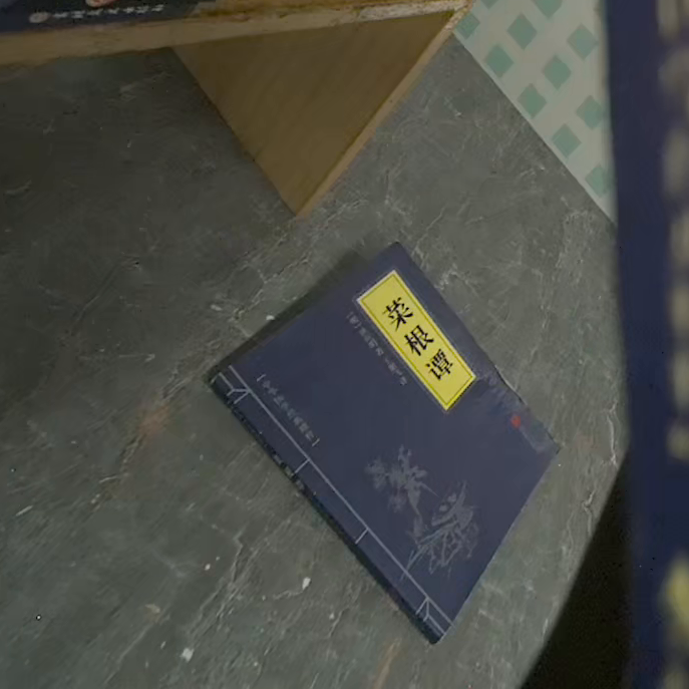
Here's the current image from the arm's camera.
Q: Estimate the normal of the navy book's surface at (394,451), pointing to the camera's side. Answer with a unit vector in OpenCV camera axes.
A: [0.38, -0.39, -0.84]
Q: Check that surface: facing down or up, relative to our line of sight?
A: Up
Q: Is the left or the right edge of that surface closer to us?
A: The left edge
